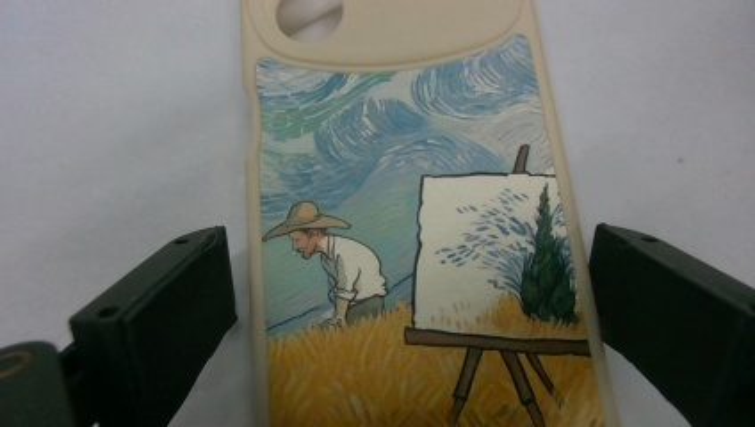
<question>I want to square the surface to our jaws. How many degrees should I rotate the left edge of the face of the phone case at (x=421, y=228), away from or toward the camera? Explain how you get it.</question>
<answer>Normal (right, down, forward): (-0.01, -0.22, -0.98)
Line between the fingertips: (1.00, 0.00, 0.00)
Result: 0°</answer>
